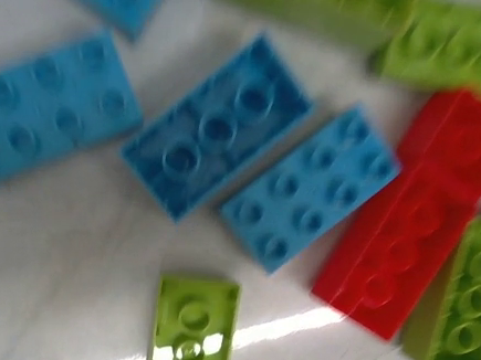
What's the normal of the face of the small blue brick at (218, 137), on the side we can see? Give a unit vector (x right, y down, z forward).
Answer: [0.23, -0.04, -0.97]
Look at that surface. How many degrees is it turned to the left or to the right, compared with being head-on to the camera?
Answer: 11 degrees right
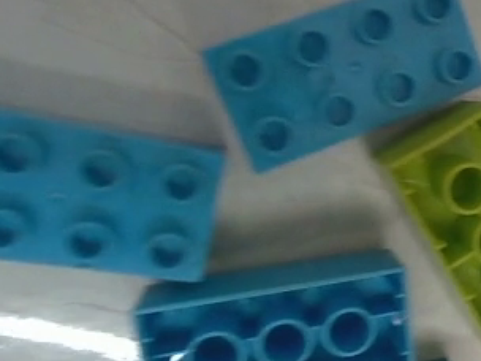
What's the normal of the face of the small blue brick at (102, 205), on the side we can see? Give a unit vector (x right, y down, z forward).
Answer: [-0.02, 0.15, -0.99]
